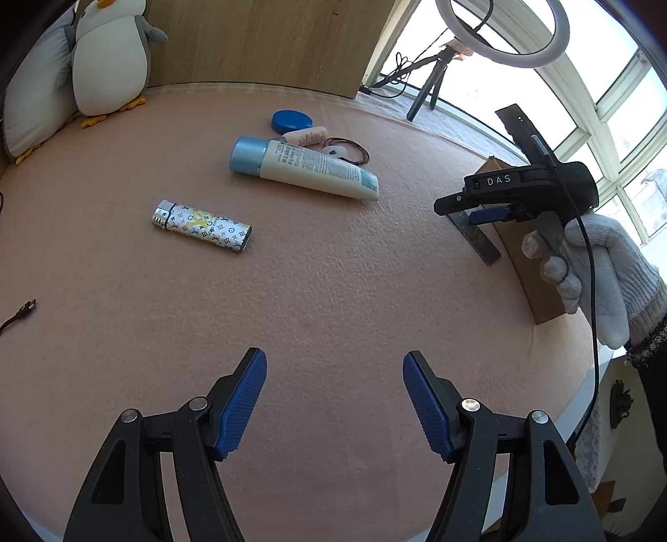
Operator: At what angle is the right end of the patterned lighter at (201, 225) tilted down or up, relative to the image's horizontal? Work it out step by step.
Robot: Ends: right (247, 241); left (154, 209)
Result: Down by 19 degrees
